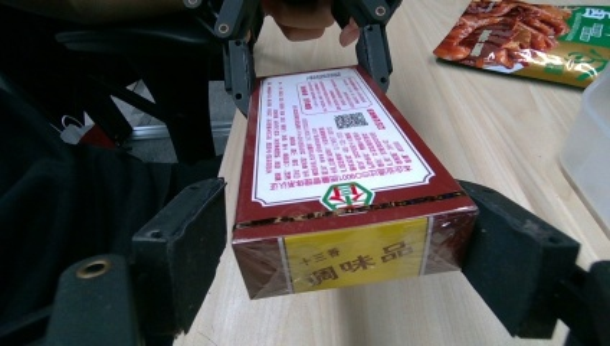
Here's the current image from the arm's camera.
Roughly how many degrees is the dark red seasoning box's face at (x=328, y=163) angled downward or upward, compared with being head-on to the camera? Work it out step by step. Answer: Normal (right, down, forward): x=-0.08, y=-0.78, z=-0.62
Result: 53 degrees up
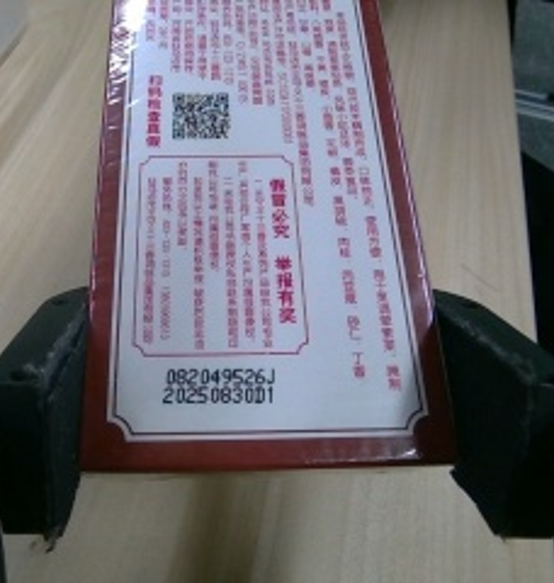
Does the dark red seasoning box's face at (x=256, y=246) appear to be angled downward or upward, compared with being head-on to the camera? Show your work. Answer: Normal (right, down, forward): x=0.12, y=-0.34, z=-0.93
Result: Up
